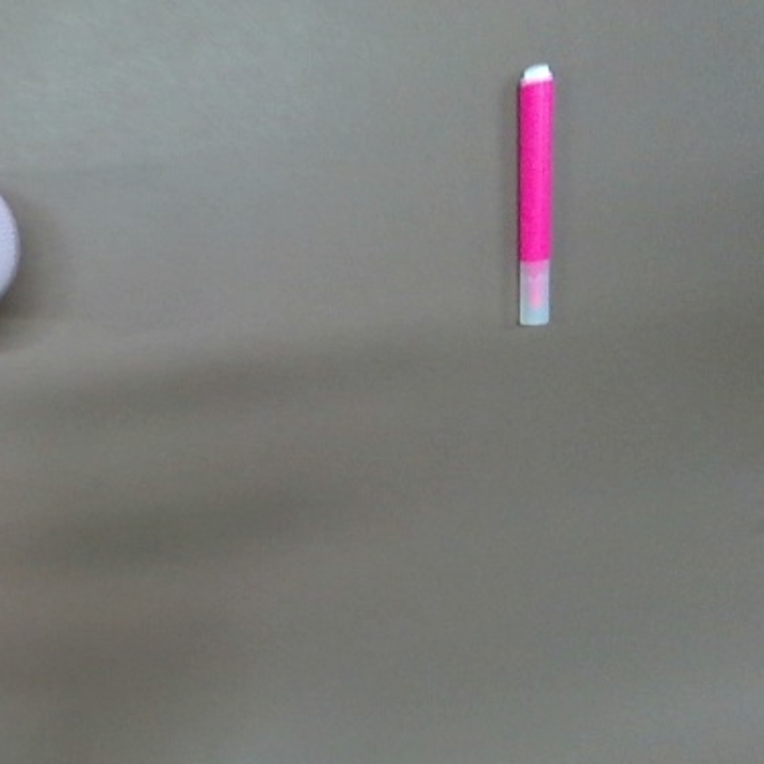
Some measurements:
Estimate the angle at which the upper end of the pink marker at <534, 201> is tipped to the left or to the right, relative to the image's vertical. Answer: right by 1°
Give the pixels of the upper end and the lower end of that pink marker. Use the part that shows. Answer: <536, 65> and <533, 324>
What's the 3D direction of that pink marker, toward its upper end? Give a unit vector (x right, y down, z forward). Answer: x=-0.08, y=-0.95, z=-0.29
